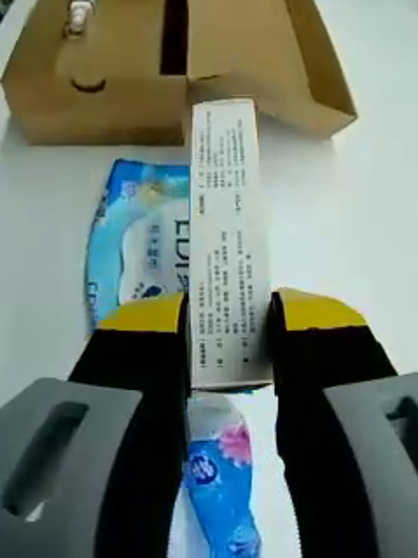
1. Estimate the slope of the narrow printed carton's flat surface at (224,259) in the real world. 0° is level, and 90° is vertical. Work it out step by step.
Normal (right, down, forward): x=-0.09, y=-0.27, z=-0.96
Up: x=0.05, y=-0.23, z=-0.97
Result: 8°.
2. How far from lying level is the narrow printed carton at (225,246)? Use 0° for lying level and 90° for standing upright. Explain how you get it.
Ends: upper (225,98); lower (226,392)
Axis, lower to upper (right, down, forward): x=0.02, y=-0.96, z=0.27
Up: x=0.05, y=-0.23, z=-0.97
Result: 2°.
